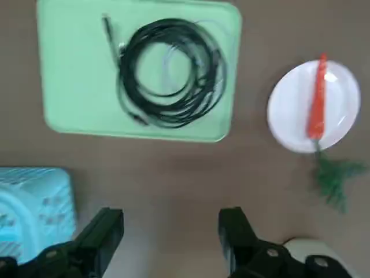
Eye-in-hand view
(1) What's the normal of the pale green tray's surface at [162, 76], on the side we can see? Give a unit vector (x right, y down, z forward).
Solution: (-0.01, 0.22, -0.98)
